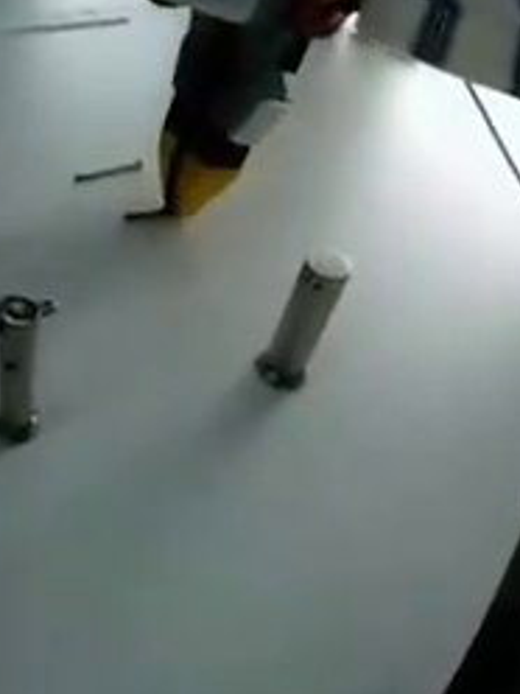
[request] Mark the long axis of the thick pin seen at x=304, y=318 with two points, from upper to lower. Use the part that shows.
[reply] x=334, y=252 and x=272, y=384
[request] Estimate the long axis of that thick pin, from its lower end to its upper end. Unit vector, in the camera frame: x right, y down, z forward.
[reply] x=0.29, y=-0.67, z=-0.69
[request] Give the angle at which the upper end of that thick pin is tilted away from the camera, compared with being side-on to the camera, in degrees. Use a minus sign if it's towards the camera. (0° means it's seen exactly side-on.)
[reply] -40
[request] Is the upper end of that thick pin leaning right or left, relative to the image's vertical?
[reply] Right
